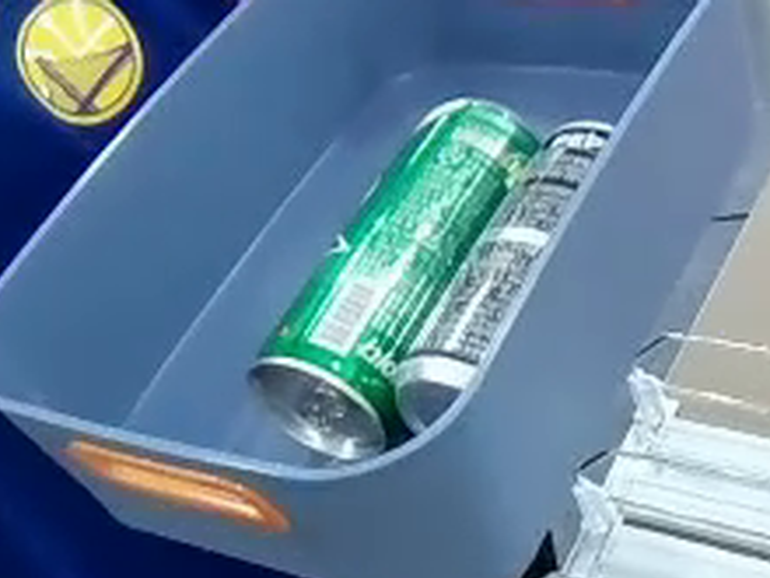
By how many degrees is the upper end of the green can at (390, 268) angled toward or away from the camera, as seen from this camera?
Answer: away by 27 deg
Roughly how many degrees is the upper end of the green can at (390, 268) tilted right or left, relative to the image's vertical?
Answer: right by 32 deg
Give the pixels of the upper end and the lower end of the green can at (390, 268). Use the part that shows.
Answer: (496, 103) and (291, 437)
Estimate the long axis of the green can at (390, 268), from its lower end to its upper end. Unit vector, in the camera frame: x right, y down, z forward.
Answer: [0.45, -0.78, 0.44]
